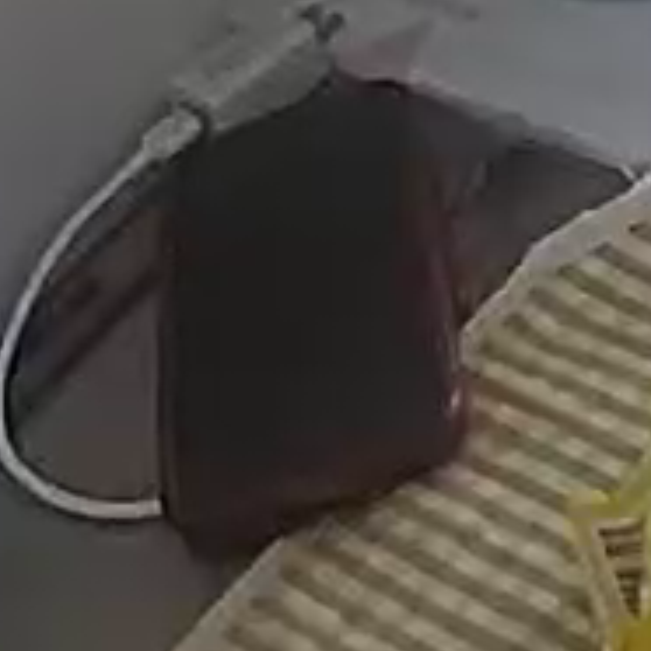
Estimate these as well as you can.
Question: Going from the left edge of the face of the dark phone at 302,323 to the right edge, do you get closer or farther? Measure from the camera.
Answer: Closer.

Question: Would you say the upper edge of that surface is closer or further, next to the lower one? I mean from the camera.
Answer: Further.

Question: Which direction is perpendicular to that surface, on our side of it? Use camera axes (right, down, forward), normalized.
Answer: x=-0.34, y=-0.73, z=-0.59

